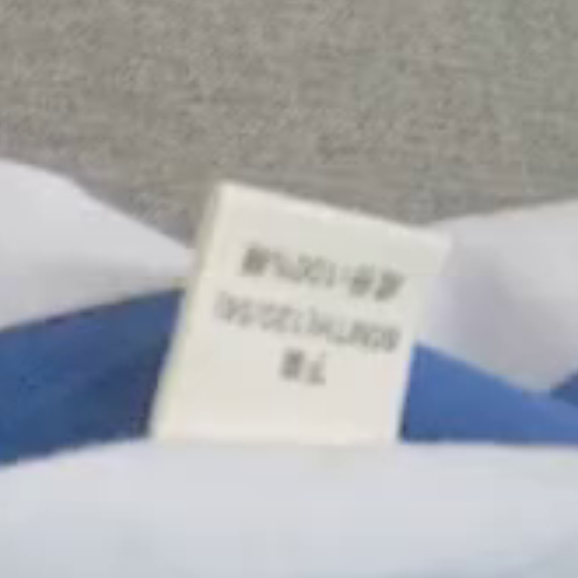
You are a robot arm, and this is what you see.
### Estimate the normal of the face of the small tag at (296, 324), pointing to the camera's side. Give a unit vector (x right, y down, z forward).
(0.57, 0.01, -0.82)

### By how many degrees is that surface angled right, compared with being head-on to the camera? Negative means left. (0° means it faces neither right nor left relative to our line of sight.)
35

